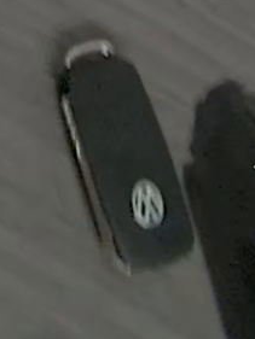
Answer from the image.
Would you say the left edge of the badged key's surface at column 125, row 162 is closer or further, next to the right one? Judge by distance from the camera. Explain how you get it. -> Normal (right, down, forward): [0.47, -0.11, -0.88]
Result: Closer
